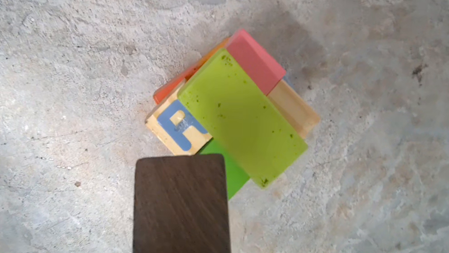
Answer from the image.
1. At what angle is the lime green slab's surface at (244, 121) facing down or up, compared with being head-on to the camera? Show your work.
Normal (right, down, forward): x=0.09, y=0.24, z=-0.97
Result: Down by 13°
